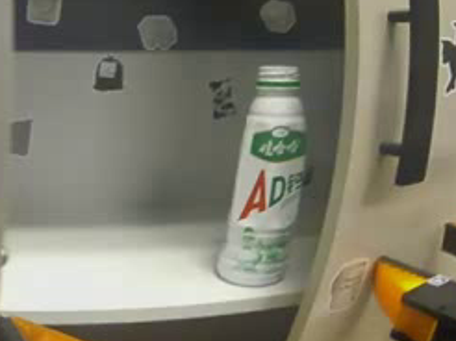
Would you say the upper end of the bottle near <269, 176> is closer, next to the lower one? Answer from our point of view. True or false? True
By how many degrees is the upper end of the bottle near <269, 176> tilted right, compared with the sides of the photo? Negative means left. 9
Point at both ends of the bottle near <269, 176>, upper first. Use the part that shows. <280, 65> and <247, 286>
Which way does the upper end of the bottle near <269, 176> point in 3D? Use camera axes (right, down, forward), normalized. x=0.09, y=-0.97, z=-0.21
